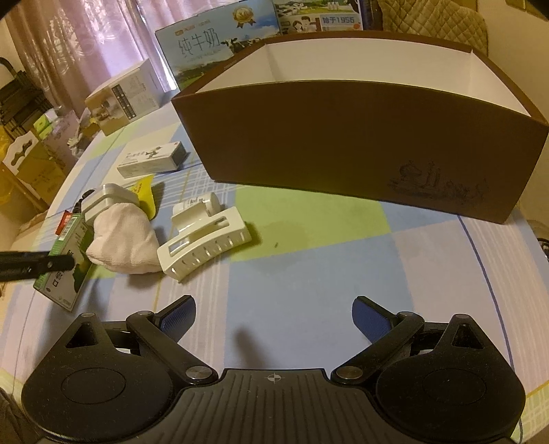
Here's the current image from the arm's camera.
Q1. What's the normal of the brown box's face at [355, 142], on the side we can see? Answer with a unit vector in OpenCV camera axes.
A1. (-0.36, 0.78, -0.52)

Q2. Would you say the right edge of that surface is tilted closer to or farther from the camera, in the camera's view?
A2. Closer to the camera

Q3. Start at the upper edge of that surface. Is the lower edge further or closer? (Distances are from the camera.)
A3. Further

